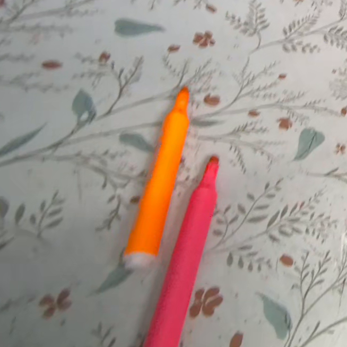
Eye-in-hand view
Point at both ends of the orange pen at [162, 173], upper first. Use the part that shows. [186, 87] and [137, 268]
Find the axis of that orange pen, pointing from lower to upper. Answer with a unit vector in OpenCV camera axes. (0.16, -0.89, 0.43)
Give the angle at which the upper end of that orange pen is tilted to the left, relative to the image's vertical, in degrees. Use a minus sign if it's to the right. -15
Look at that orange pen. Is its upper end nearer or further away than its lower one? Further away
